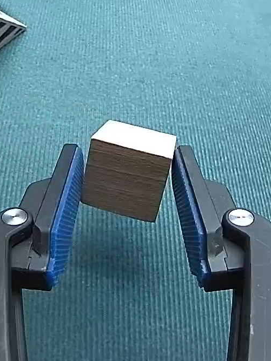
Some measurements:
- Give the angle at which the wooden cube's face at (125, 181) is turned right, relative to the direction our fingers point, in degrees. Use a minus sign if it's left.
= -12
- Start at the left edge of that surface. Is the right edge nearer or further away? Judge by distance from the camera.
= Nearer.
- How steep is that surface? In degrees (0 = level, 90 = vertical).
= 54 degrees.
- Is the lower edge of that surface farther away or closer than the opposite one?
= Farther away.
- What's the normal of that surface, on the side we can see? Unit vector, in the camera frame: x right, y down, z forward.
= (-0.16, 0.43, -0.89)
